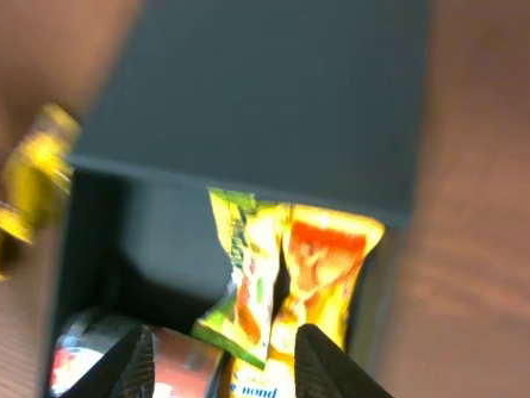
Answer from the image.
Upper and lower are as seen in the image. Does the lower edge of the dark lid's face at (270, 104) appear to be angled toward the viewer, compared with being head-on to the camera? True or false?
true
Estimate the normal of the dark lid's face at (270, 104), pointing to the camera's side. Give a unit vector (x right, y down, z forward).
[0.00, -0.44, -0.90]
